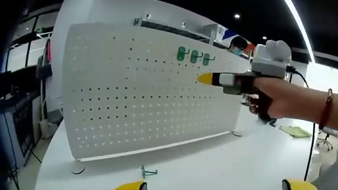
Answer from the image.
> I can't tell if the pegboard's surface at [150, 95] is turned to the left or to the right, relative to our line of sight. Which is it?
to the right
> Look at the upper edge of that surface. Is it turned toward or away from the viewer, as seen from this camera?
toward the viewer
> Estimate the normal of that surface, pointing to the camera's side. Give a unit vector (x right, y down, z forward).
x=0.43, y=0.20, z=-0.88
